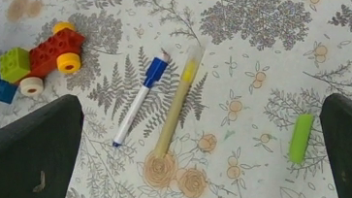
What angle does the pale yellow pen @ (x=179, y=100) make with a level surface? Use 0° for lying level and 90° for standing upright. 3°.
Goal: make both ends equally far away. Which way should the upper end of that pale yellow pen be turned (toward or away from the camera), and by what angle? Turn it toward the camera by 7°.
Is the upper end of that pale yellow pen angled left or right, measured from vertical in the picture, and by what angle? Right by 20°.
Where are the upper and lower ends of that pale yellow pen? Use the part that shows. (x=199, y=45) and (x=158, y=157)
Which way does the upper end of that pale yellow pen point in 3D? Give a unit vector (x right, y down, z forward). (0.35, -0.93, 0.13)
